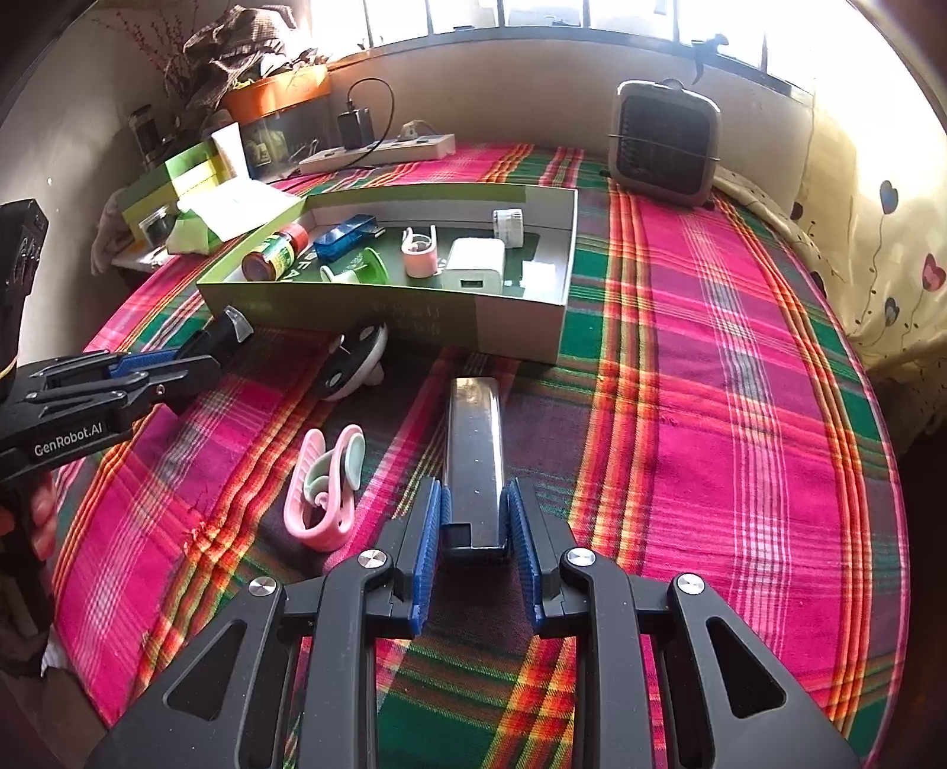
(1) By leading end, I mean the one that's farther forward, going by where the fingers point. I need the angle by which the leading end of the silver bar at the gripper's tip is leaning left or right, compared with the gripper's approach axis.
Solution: 2 degrees left
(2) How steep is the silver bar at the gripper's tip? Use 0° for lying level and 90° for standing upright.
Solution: 2 degrees
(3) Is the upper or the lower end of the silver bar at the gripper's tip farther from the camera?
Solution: the upper end
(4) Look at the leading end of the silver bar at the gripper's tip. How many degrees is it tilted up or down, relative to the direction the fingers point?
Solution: 35 degrees up
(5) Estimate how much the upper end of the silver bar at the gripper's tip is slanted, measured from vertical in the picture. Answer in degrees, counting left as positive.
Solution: 2
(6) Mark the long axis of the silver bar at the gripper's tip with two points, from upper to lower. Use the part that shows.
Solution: [471, 377] and [477, 556]
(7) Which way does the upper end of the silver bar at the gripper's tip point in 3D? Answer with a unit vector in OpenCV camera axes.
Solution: [-0.03, -0.74, 0.67]
